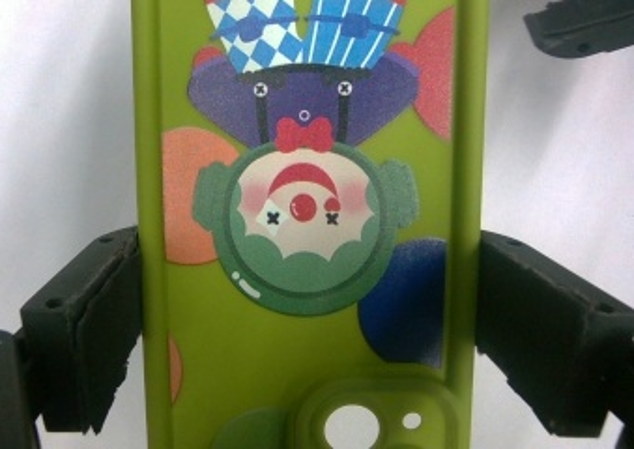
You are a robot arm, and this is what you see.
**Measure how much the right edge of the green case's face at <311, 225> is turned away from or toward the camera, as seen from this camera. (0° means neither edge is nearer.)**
5 deg away from the camera.

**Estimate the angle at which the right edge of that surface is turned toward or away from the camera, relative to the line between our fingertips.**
1 deg toward the camera.

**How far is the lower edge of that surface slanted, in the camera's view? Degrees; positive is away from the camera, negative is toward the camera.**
4

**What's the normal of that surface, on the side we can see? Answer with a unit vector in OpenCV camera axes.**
x=0.10, y=0.07, z=-0.99

